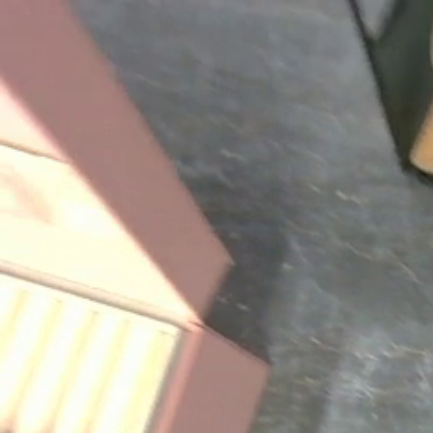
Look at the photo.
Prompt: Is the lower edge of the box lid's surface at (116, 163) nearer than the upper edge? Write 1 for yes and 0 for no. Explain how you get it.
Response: Normal (right, down, forward): (0.86, 0.23, -0.46)
Result: 0

